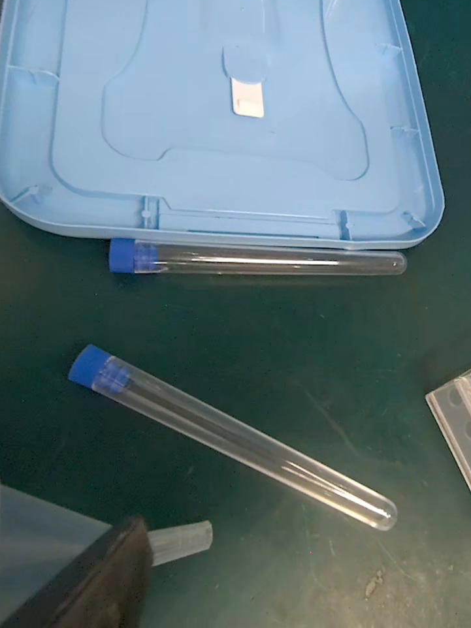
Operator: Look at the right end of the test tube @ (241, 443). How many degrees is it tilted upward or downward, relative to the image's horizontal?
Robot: down by 27°
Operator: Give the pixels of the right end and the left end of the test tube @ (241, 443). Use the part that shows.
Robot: (395, 521) and (75, 360)
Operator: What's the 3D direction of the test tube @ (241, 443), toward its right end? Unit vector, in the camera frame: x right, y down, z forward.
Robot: (0.88, 0.48, -0.05)
